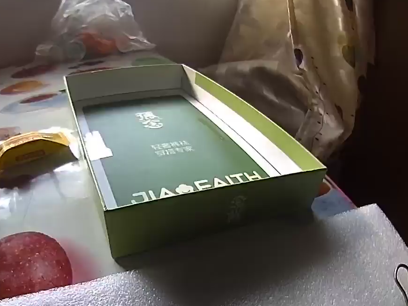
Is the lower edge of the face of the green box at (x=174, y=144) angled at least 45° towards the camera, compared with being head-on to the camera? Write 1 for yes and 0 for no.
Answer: 1
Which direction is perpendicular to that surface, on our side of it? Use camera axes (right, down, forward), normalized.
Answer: [0.12, -0.85, -0.52]
